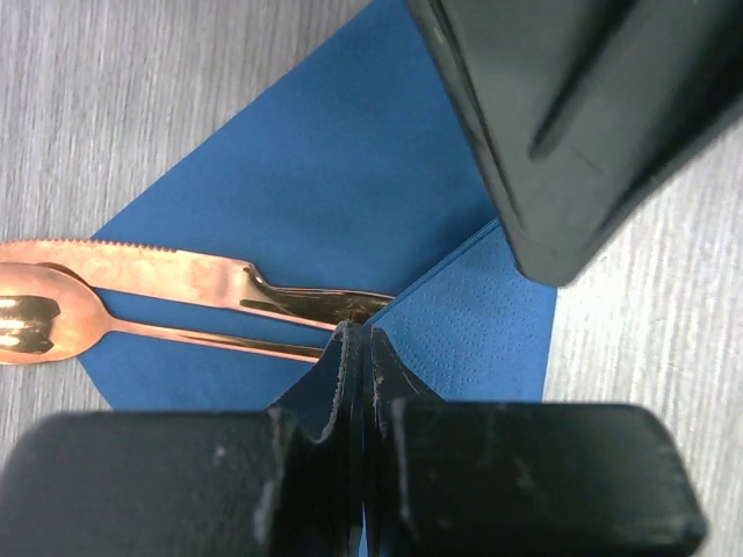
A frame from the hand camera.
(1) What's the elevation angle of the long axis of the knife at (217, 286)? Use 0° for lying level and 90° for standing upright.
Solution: 1°
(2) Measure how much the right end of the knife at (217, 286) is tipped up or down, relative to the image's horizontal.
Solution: down by 12°
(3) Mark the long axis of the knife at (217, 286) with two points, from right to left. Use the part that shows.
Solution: (387, 323) and (1, 240)
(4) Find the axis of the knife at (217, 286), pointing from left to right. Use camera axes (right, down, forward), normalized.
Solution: x=0.98, y=0.20, z=-0.06
